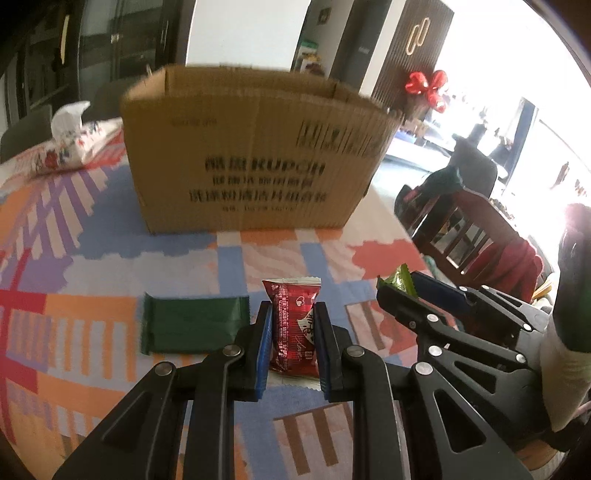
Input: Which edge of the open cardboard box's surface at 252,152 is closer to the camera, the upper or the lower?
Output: the upper edge
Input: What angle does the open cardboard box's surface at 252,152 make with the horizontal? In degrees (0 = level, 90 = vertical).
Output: 87°
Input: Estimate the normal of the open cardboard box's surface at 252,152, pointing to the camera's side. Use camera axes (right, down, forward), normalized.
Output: x=0.22, y=0.79, z=-0.57
